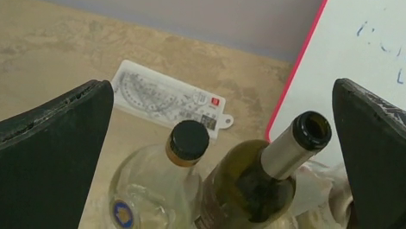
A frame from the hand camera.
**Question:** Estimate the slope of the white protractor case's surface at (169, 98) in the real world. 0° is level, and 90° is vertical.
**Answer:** 1 degree

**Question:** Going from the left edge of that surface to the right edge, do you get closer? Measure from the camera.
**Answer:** No

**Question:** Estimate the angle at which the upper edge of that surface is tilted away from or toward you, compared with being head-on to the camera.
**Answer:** 28 degrees away

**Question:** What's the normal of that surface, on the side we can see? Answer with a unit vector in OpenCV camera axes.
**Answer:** x=0.26, y=-0.43, z=-0.86

